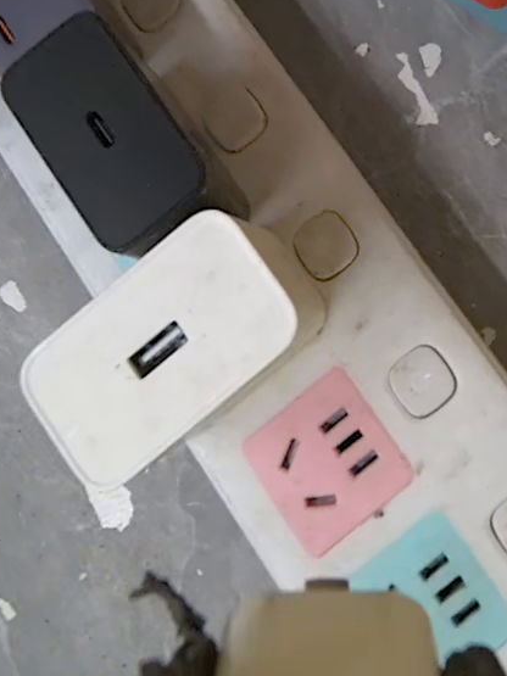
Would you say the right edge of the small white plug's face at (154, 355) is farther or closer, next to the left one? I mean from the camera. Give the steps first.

Normal (right, down, forward): (-0.15, 0.03, -0.99)
Result: Closer

